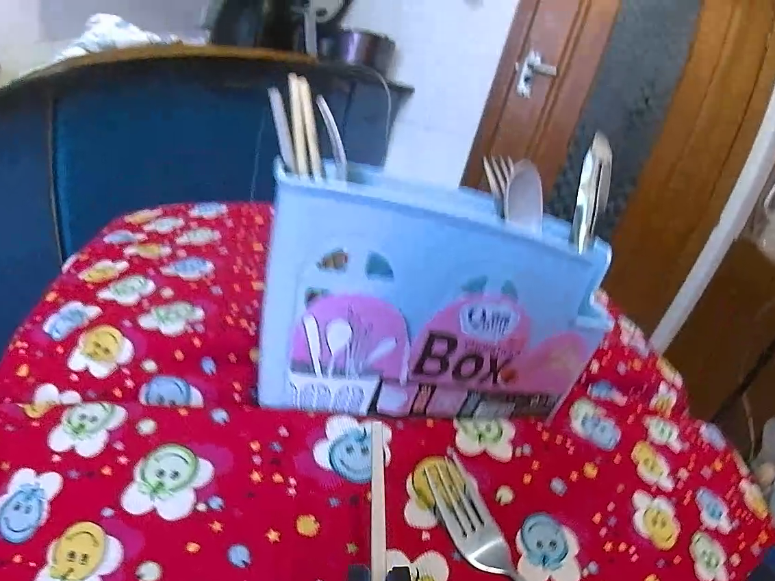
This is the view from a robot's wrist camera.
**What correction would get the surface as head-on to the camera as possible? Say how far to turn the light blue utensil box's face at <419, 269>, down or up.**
Turn it up by 23 degrees.

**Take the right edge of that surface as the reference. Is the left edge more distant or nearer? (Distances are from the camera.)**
Nearer.

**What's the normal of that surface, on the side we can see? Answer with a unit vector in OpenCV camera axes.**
x=0.16, y=0.42, z=-0.89

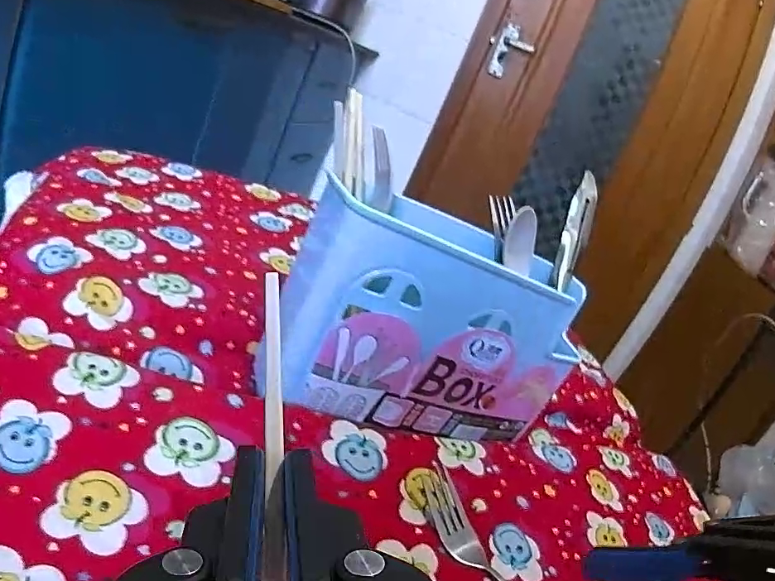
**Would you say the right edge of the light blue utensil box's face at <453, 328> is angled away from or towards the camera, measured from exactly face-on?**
Away from the camera.

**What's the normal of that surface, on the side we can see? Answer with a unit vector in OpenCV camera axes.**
x=0.27, y=0.46, z=-0.84

